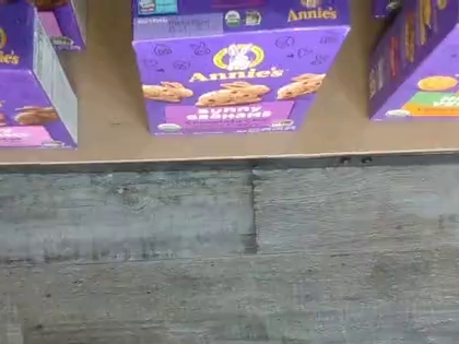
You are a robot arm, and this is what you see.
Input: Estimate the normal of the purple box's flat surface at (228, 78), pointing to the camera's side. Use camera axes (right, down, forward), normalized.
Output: [0.07, 0.96, -0.26]
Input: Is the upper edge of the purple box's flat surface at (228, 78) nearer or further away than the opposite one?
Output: Nearer.
